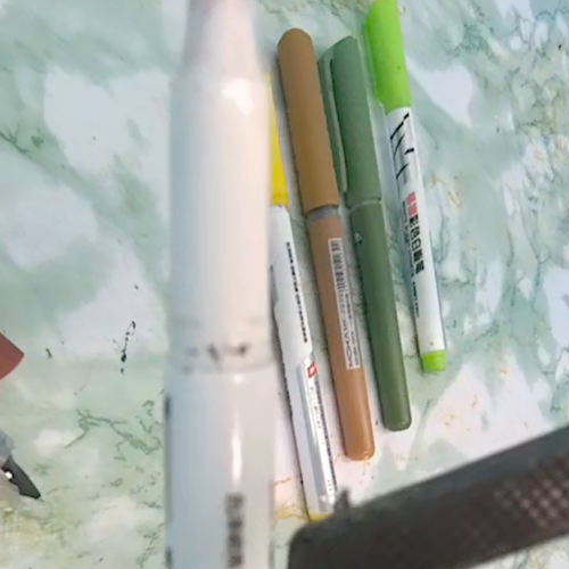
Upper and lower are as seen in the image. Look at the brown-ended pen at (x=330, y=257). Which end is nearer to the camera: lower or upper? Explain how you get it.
Ends: upper (x=291, y=30); lower (x=365, y=459)
Axis, lower to upper (right, down, forward): x=-0.20, y=-0.96, z=0.18
Result: The lower end
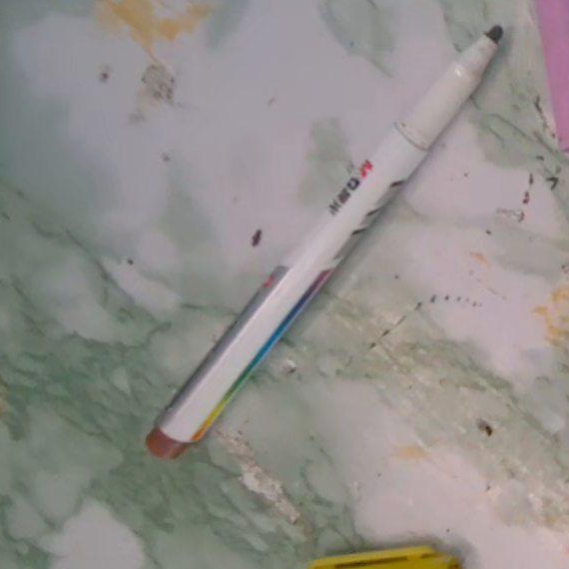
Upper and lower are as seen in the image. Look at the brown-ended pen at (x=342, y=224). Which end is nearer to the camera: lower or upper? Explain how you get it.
Ends: upper (x=498, y=27); lower (x=158, y=456)
Axis, lower to upper (right, down, forward): x=0.53, y=-0.73, z=-0.43
Result: The upper end
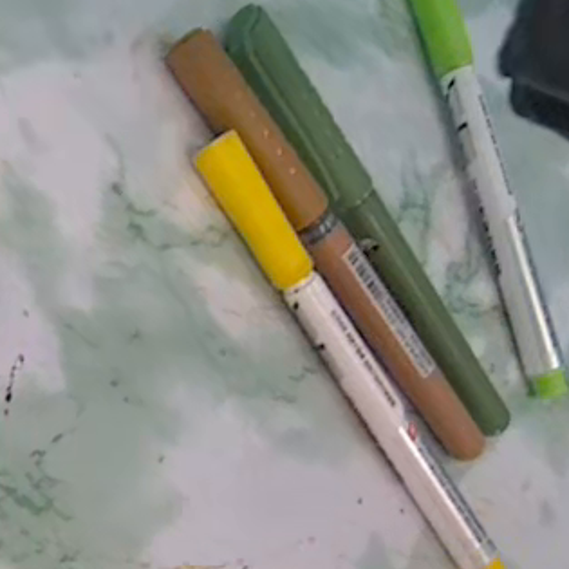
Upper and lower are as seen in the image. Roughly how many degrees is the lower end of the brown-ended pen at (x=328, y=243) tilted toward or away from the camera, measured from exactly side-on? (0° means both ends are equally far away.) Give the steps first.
Ends: lower (x=473, y=458); upper (x=187, y=33)
Axis, upper to lower (right, down, forward): x=0.54, y=0.76, z=0.35
Result: 21 deg away from the camera
